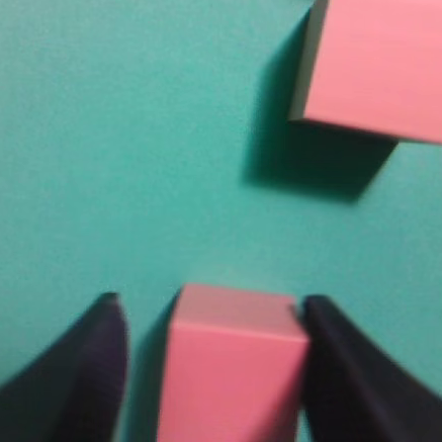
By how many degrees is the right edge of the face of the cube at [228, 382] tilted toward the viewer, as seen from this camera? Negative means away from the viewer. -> -3
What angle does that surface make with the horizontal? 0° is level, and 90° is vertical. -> 3°
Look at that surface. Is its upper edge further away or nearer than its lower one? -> nearer
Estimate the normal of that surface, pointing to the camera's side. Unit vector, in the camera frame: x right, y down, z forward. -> (0.03, 0.14, -0.99)
